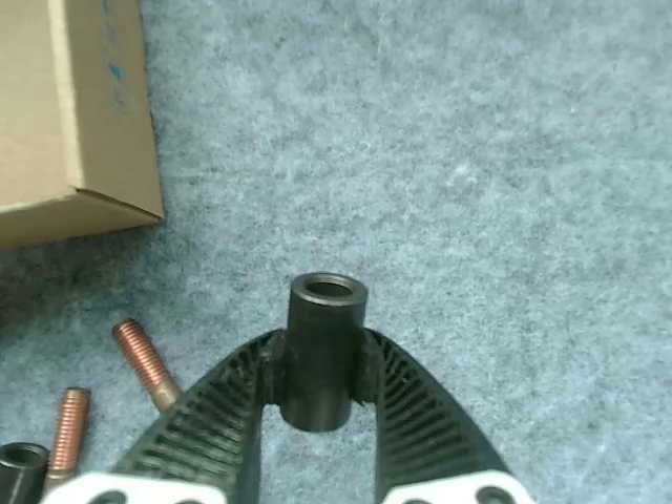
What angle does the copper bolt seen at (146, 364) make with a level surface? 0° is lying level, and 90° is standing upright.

2°.

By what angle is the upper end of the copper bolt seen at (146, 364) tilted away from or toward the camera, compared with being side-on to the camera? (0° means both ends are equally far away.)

10° away.

